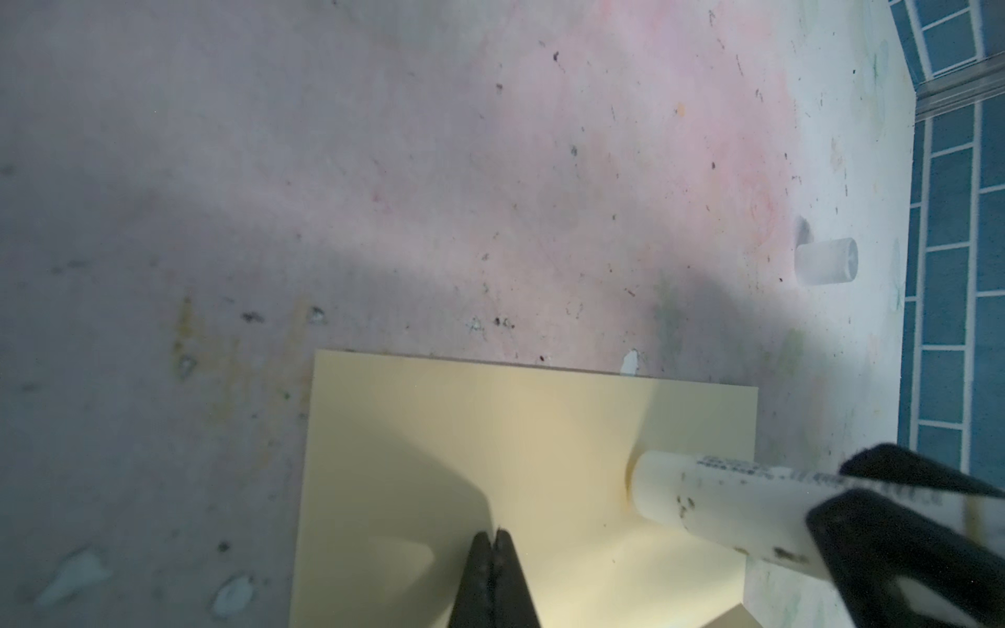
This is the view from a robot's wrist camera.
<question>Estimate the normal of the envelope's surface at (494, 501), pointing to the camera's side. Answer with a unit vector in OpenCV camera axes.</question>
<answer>[0.57, -0.04, -0.82]</answer>
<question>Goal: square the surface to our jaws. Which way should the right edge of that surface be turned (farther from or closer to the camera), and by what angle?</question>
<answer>turn it closer to the camera by 32 degrees</answer>
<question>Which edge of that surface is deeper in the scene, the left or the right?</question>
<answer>the right edge</answer>
